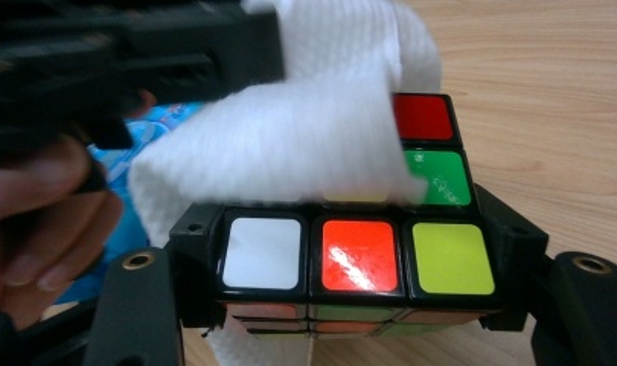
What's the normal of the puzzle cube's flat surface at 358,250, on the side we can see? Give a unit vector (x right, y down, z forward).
x=-0.03, y=-0.51, z=-0.86
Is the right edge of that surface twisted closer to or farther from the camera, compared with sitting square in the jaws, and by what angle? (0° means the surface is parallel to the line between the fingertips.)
2° closer to the camera
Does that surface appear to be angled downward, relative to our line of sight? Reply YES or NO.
NO
